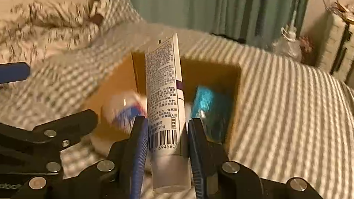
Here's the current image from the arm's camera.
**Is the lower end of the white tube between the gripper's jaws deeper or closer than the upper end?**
closer

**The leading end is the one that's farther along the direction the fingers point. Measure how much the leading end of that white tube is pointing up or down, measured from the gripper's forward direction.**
36° up

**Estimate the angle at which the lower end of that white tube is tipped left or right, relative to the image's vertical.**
3° right

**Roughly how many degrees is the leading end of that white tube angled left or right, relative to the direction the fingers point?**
4° left

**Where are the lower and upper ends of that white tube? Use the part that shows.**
column 171, row 192 and column 161, row 34

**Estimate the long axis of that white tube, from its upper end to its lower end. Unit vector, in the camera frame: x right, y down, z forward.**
x=0.08, y=0.86, z=-0.50

